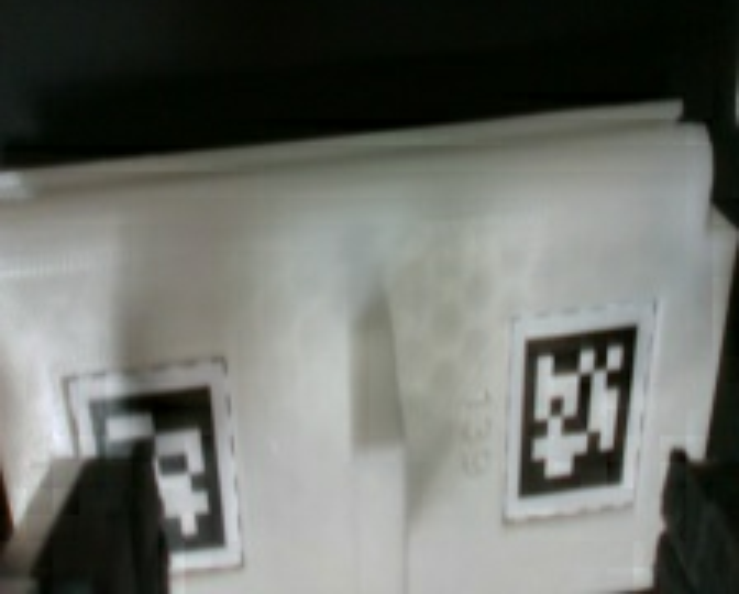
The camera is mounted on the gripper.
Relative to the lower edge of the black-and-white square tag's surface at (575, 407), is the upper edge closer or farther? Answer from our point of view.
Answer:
closer
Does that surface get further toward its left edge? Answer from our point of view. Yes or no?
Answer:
no
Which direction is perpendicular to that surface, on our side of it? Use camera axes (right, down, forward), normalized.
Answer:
x=0.07, y=0.47, z=-0.88
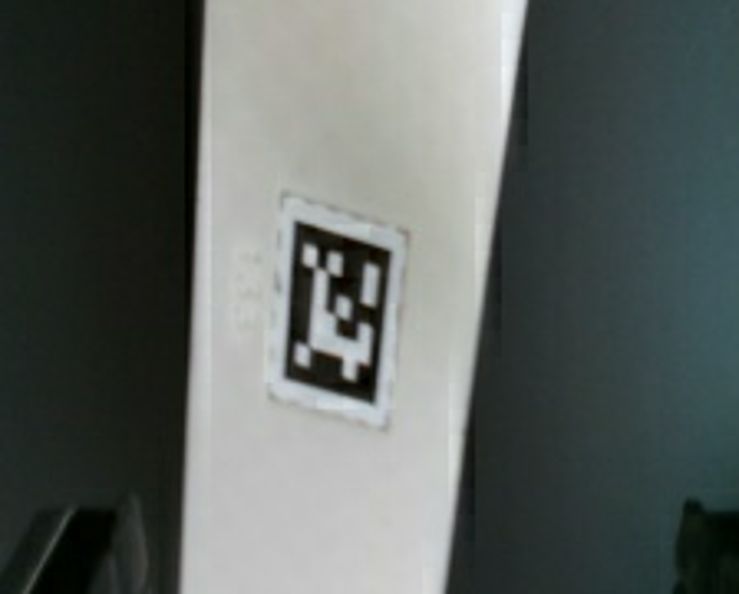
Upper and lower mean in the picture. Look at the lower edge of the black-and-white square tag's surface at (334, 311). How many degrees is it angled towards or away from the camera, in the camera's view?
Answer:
18° away
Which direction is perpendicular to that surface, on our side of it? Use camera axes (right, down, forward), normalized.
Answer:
x=0.02, y=0.30, z=-0.95
